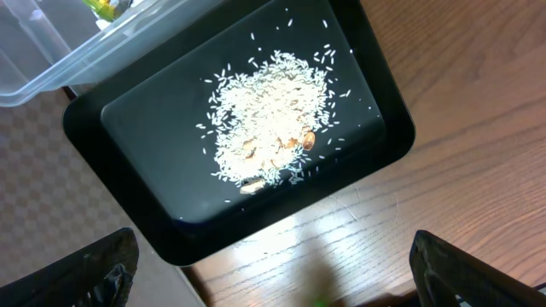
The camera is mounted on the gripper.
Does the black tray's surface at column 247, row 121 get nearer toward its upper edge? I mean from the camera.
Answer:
Yes
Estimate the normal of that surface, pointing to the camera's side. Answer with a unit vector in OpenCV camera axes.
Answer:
[0.00, 0.27, -0.96]
